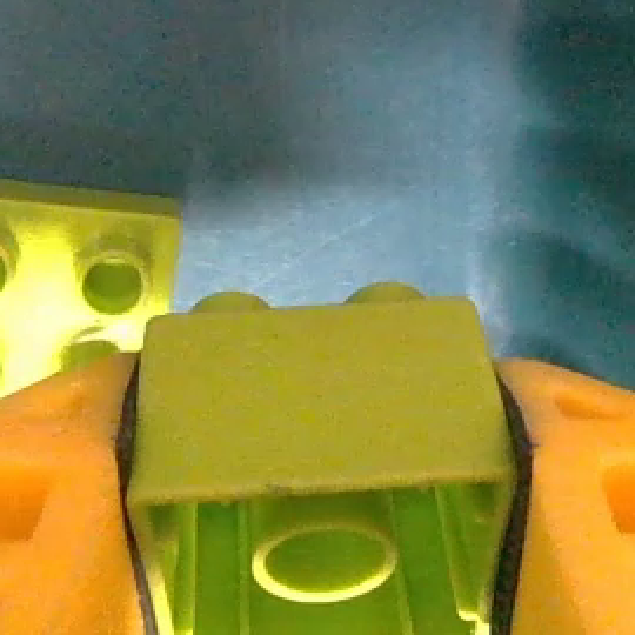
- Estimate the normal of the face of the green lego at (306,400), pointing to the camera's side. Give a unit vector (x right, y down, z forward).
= [0.00, -0.65, -0.76]
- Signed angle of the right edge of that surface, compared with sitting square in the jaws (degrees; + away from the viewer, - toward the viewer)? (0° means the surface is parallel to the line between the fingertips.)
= 1
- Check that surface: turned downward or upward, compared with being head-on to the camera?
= Up.
